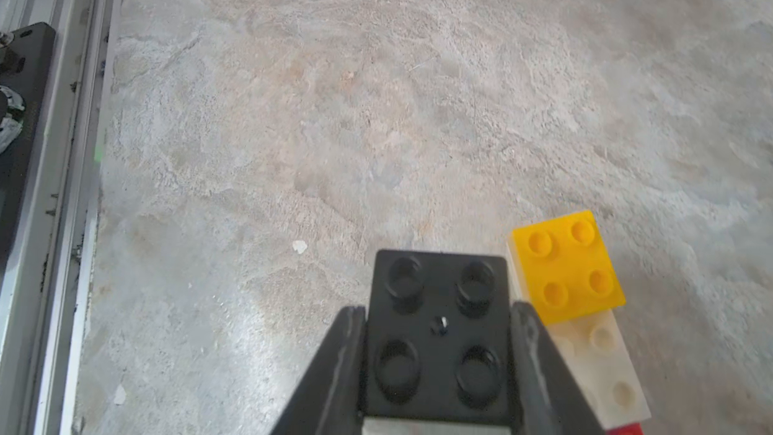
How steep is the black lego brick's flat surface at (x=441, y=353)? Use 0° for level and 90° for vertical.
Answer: 8 degrees
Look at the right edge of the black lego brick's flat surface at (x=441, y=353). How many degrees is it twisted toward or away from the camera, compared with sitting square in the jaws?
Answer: 0 degrees
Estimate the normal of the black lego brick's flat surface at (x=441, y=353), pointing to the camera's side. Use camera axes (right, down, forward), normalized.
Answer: (-0.09, -0.36, -0.93)
